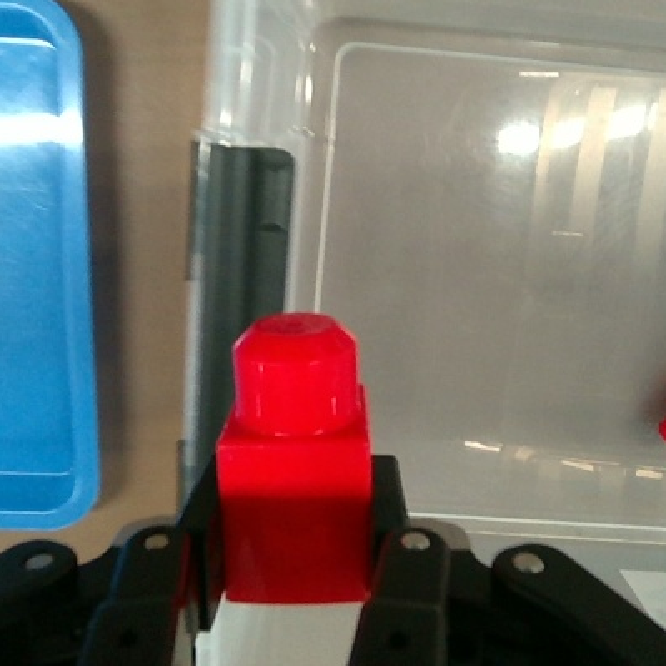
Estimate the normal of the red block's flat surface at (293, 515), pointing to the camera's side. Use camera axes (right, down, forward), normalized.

[-0.04, 0.17, -0.99]

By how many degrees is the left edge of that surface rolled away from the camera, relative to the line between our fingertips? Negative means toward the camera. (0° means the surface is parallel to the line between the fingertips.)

1

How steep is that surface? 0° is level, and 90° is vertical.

7 degrees

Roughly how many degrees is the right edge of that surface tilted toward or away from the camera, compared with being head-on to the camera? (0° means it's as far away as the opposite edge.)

toward the camera by 6 degrees

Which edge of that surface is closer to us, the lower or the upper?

the upper edge

